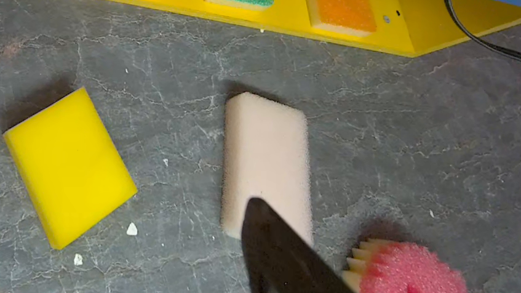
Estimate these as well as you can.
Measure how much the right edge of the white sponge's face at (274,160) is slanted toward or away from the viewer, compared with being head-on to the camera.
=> 37° away
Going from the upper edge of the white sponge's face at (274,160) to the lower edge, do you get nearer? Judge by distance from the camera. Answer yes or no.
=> yes
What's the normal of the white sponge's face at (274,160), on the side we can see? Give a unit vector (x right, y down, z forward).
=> [0.58, -0.15, -0.80]
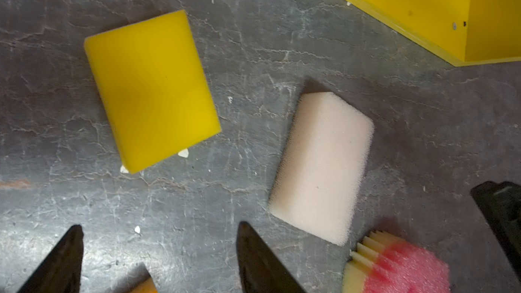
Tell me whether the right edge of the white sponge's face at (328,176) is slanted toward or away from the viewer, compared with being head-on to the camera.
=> away
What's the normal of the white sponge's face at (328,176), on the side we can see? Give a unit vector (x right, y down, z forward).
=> [0.63, 0.12, -0.77]
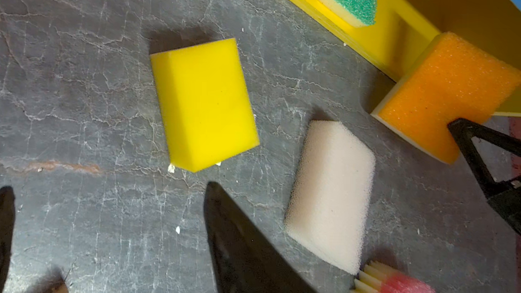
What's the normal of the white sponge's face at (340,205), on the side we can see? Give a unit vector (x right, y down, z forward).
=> [0.74, 0.08, -0.67]
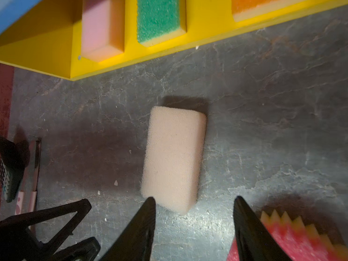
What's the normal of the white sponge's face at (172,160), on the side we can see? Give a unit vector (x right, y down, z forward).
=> [-0.57, 0.00, -0.82]
